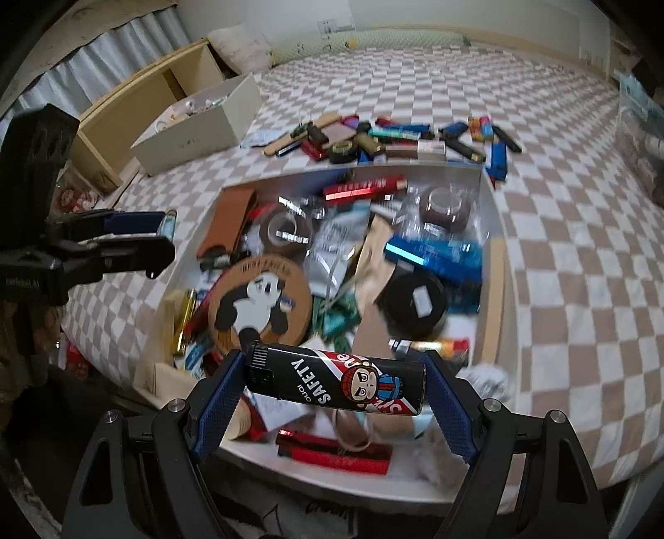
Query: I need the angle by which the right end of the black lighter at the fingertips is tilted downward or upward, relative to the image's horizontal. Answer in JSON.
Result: {"direction": "down", "degrees": 9}
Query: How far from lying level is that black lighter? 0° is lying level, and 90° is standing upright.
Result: 9 deg.
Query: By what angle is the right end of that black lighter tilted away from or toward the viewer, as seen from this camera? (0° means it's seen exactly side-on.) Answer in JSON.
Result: {"direction": "toward", "degrees": 5}
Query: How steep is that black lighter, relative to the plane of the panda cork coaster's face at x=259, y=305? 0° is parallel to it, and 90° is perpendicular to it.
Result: 4 deg.
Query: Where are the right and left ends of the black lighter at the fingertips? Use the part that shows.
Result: x=424, y=391 and x=244, y=362
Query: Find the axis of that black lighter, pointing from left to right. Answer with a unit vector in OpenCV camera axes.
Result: x=0.98, y=0.11, z=-0.15
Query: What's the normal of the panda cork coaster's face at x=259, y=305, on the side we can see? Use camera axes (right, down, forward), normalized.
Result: x=-0.16, y=-0.43, z=-0.89
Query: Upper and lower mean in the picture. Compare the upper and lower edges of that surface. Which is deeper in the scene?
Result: The upper edge.
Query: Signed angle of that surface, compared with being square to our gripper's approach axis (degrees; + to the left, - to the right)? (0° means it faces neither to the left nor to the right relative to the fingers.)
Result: 11
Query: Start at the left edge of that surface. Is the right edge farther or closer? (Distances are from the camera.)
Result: Closer.
